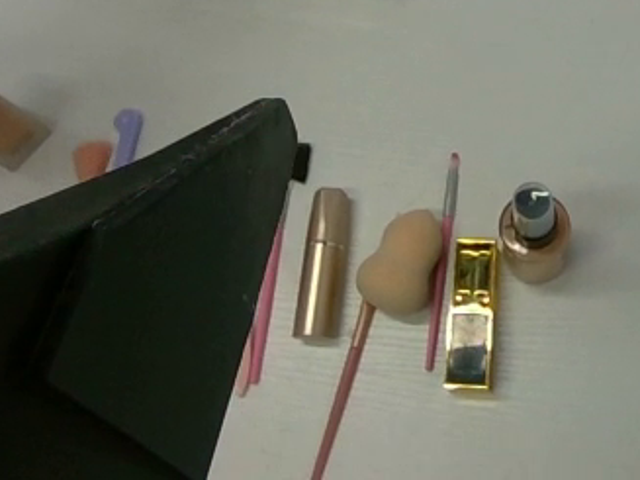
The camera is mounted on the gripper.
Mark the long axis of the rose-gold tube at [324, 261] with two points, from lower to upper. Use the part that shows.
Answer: [314, 338] and [334, 188]
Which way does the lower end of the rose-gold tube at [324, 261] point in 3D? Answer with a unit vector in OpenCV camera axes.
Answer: x=-0.11, y=0.97, z=-0.23
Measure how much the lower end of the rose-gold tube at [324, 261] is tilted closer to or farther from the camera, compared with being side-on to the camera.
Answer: closer by 12°
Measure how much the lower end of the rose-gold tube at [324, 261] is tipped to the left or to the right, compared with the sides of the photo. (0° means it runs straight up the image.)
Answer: left by 8°
